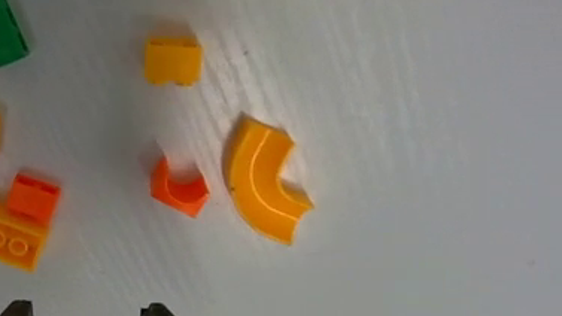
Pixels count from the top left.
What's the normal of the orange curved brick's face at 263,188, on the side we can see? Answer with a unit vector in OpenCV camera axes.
(0.31, 0.25, -0.92)
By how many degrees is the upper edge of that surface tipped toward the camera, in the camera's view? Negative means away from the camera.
18
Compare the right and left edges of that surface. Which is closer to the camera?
Left.
